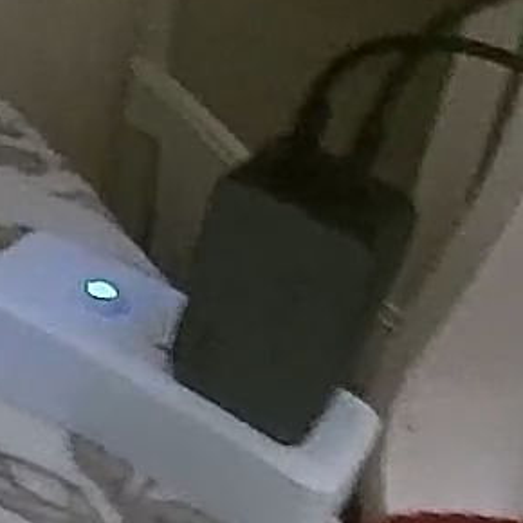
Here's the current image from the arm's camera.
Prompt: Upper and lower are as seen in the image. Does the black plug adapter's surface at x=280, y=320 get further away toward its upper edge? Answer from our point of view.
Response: No.

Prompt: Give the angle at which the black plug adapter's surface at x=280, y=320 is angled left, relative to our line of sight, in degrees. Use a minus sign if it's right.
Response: 22

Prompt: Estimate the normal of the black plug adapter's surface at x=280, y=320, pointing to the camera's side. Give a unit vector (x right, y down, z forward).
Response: x=-0.34, y=0.41, z=-0.84

